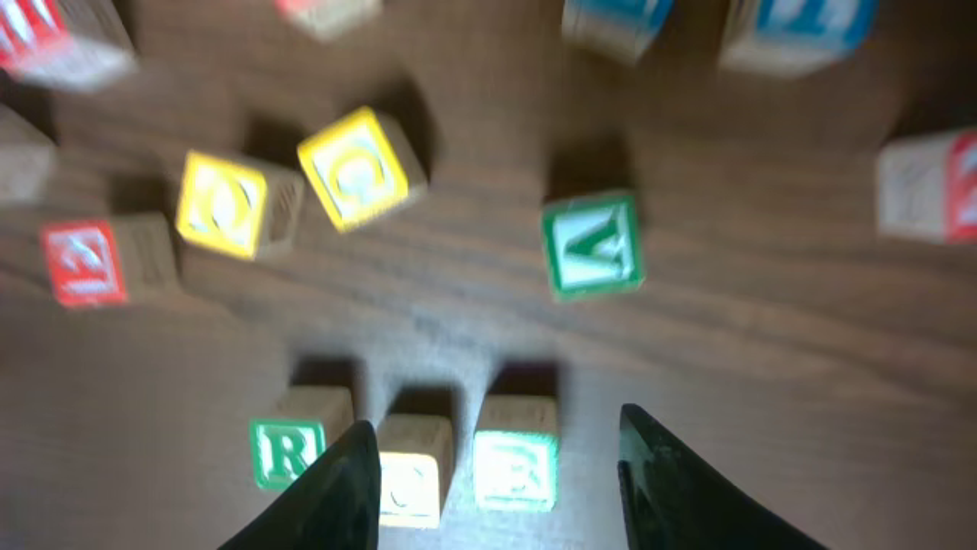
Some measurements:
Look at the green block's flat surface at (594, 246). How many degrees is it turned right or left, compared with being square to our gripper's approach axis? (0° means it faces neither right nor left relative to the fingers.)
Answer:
7° left
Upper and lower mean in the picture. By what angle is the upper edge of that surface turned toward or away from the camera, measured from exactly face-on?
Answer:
8° toward the camera
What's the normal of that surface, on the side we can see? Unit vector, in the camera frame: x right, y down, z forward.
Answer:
x=-0.11, y=0.19, z=-0.98
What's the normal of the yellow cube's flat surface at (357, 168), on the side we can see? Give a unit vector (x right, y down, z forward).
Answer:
x=-0.11, y=0.20, z=-0.97
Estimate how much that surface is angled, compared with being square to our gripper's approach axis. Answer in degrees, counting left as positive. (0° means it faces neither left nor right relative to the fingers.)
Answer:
6
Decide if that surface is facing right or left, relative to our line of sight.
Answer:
Left
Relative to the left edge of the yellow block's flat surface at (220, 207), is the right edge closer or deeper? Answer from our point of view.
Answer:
Closer
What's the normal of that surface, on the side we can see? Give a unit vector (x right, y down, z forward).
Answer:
x=-0.10, y=0.19, z=-0.98
